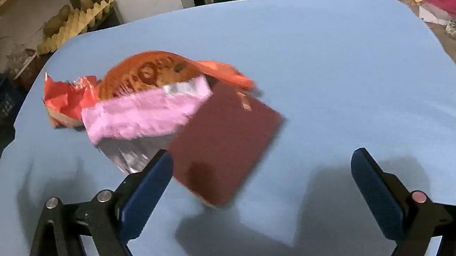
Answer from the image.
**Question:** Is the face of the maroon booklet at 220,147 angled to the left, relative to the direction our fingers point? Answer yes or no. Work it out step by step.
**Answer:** Normal (right, down, forward): [0.03, -0.29, -0.96]
Fingers: [0.14, -0.42, 0.90]
Result: no

